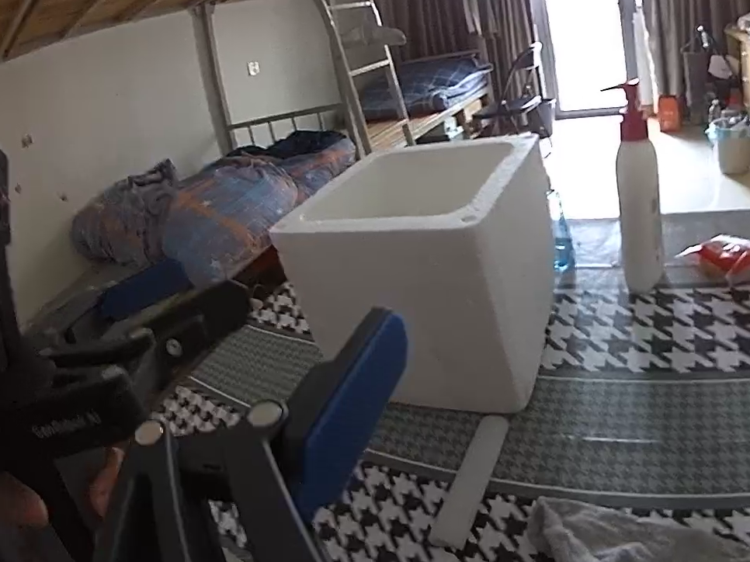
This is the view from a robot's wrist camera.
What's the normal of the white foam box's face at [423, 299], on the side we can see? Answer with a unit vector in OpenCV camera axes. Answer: (-0.46, 0.56, -0.69)
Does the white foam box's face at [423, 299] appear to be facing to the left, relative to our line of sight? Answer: yes
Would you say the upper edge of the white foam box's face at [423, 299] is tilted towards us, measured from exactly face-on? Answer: yes
